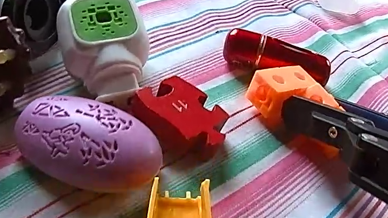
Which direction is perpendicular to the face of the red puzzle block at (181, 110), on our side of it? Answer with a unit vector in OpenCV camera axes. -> (0.25, -0.66, -0.71)
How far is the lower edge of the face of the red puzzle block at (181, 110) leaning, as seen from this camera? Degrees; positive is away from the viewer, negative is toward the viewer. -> -42
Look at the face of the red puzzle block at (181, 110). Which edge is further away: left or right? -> The right edge.
